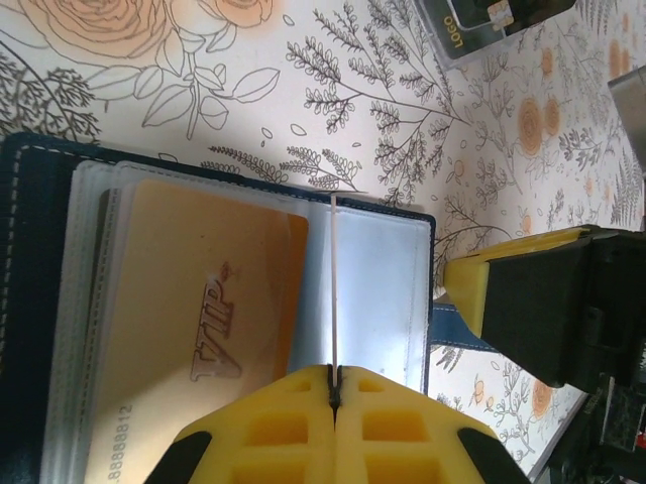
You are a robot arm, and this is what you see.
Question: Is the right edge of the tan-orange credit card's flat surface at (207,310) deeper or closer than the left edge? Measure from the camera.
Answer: Deeper

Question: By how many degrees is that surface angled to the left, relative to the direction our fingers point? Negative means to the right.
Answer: -43

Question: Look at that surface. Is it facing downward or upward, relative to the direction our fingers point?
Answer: Up

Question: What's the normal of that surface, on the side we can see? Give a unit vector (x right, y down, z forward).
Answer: (0.64, 0.05, -0.77)

